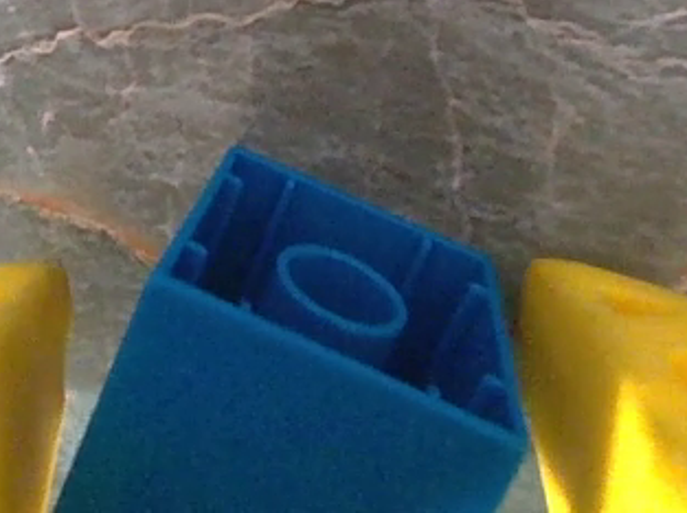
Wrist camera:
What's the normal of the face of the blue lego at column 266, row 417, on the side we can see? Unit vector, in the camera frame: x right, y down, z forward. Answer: (-0.06, 0.42, -0.91)
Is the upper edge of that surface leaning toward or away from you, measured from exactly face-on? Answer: Toward.
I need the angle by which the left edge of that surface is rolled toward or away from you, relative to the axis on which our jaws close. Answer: Away by 6 deg.
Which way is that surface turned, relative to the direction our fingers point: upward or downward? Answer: Up.
